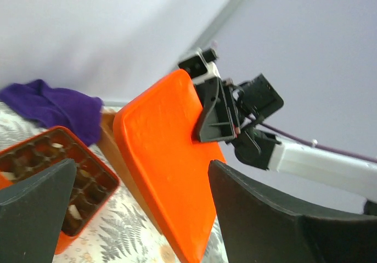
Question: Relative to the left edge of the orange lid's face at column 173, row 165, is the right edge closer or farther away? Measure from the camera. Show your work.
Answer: Normal (right, down, forward): x=0.86, y=-0.24, z=-0.45
Result: Farther away

